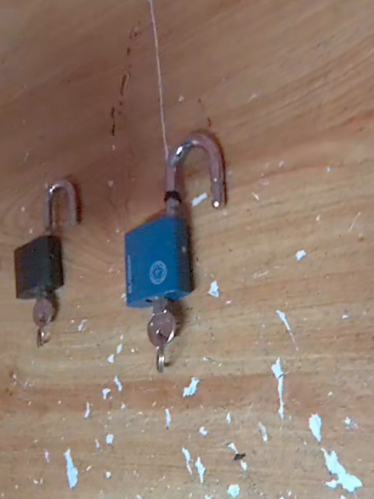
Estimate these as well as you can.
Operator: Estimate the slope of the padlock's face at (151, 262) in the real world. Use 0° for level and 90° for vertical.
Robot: 6 degrees
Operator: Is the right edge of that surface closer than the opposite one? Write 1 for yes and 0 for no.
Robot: 1
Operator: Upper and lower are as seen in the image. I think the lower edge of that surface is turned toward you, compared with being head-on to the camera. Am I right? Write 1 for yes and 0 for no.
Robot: 1
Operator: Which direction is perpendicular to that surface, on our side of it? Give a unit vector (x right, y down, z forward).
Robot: x=-0.66, y=-0.23, z=-0.72
